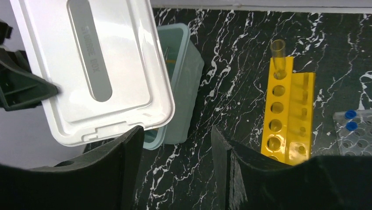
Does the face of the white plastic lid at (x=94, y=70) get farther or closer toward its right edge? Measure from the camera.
Closer.

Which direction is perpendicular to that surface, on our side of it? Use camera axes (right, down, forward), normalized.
[-0.08, 0.10, -0.99]

